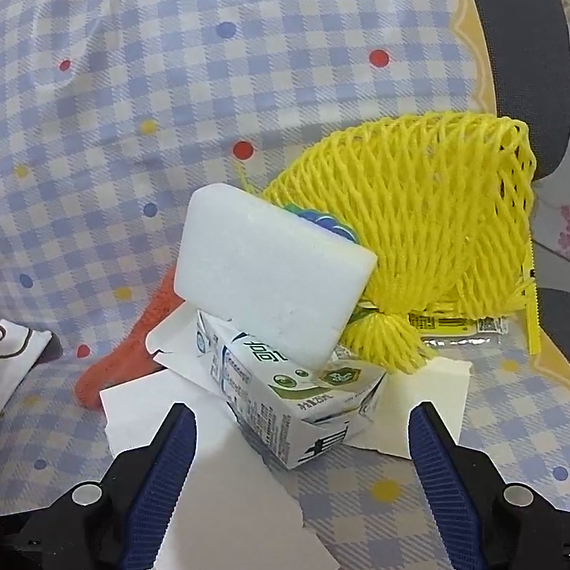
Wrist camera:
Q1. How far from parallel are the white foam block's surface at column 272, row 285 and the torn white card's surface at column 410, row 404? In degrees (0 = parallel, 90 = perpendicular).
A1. 79°

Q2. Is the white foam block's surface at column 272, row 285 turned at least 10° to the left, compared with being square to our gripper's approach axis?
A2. yes

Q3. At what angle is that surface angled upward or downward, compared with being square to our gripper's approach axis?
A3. 10° downward

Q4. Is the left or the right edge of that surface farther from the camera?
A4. the left edge

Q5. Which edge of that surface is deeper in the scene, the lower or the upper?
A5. the lower edge

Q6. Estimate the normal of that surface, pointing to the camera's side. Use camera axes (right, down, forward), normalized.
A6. x=-0.35, y=0.35, z=-0.87

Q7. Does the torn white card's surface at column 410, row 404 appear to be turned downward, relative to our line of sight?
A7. no

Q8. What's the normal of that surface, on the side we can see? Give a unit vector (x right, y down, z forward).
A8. x=-0.06, y=-0.84, z=-0.53

